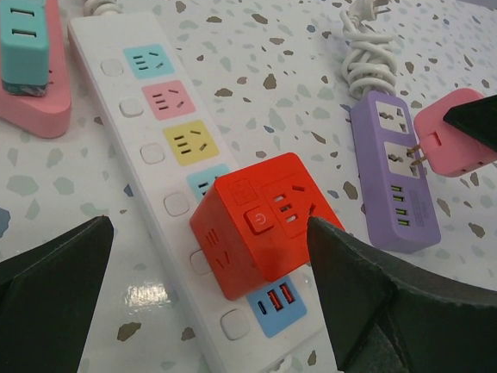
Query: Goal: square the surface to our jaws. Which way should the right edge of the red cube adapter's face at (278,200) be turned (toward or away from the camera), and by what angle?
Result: turn it toward the camera by 16°
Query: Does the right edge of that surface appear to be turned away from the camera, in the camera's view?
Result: yes
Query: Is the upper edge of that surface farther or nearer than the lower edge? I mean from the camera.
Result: farther
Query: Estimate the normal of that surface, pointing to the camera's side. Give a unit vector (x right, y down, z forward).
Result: x=0.35, y=-0.43, z=-0.83
